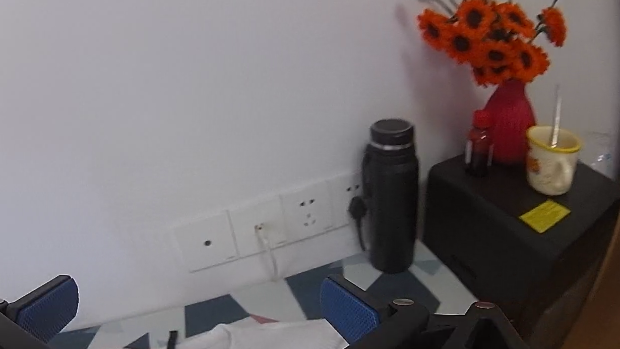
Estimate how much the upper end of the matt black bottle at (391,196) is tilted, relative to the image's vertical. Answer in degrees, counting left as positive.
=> 0
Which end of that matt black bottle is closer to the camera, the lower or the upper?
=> the upper end
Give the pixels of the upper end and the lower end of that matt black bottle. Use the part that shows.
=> (388,118) and (389,273)
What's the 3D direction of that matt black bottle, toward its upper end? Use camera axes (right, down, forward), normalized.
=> (-0.12, -0.90, -0.42)
